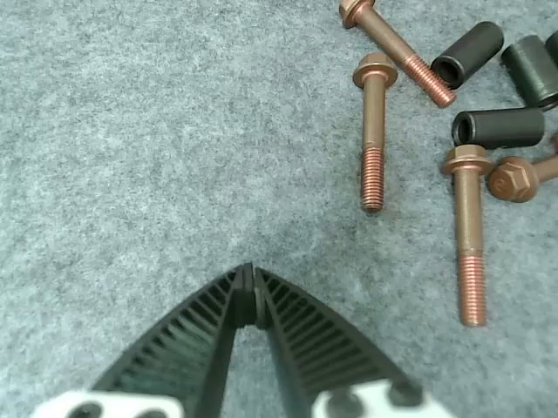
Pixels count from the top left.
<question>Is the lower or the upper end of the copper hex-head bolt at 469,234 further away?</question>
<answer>the upper end</answer>
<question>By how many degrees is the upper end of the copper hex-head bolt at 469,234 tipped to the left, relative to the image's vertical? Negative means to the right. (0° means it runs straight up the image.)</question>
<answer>2</answer>
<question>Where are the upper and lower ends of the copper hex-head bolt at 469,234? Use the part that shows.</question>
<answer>465,145 and 472,326</answer>
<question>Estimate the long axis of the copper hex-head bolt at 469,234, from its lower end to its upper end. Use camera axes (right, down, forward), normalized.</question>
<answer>x=0.09, y=-0.96, z=0.27</answer>
